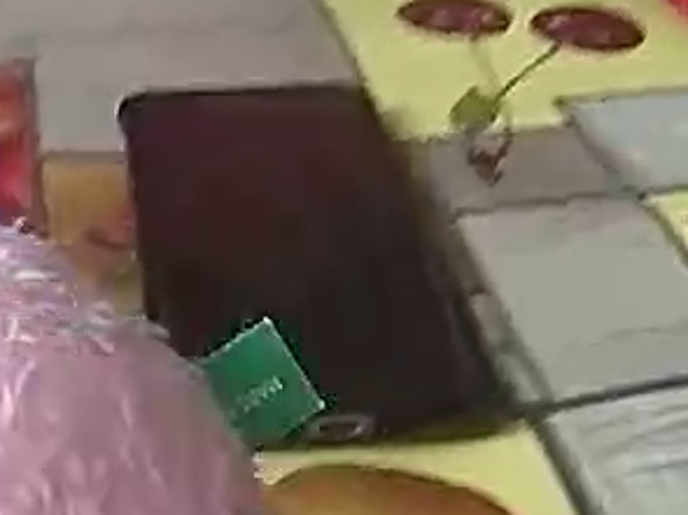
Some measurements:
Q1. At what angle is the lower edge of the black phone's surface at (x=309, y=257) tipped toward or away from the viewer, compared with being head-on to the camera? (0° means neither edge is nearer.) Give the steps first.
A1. Normal (right, down, forward): x=0.04, y=-0.86, z=-0.51
Result: toward by 60 degrees

